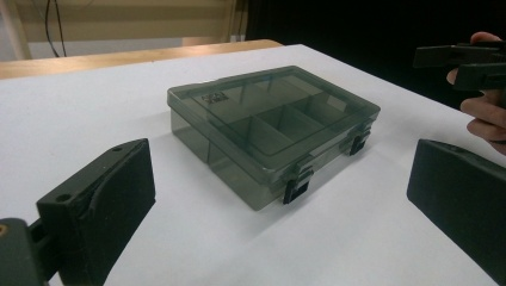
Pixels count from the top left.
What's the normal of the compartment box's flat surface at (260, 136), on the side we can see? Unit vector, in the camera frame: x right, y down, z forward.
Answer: [0.18, -0.81, -0.56]
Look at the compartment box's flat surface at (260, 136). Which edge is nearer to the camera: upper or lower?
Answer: lower
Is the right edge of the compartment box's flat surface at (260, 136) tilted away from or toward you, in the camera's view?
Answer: away
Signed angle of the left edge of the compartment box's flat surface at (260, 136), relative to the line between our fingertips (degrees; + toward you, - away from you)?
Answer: 10
